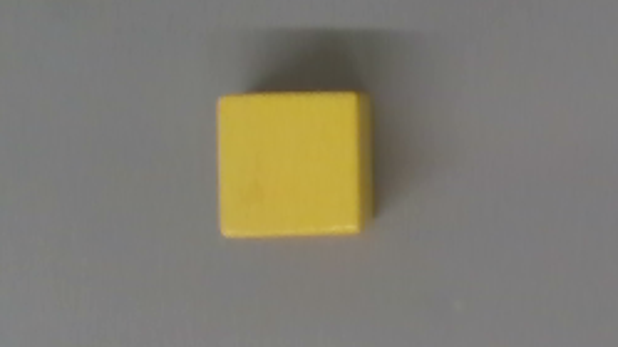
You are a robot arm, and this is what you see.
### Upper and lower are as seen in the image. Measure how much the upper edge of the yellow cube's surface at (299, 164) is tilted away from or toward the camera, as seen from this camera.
3° toward the camera

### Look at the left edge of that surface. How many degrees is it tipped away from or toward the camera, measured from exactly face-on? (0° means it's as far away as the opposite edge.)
7° away from the camera

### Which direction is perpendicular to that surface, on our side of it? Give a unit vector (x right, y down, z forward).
[-0.11, 0.06, -0.99]

